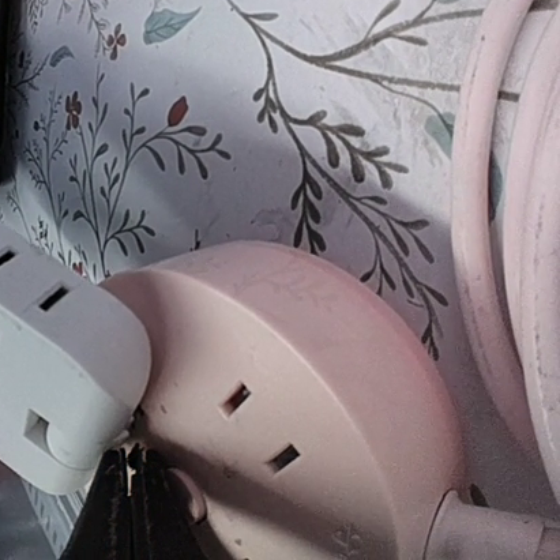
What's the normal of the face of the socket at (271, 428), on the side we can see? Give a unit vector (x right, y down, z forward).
[-0.55, 0.21, -0.81]
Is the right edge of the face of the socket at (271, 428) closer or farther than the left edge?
Closer.
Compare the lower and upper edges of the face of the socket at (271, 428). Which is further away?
The lower edge.
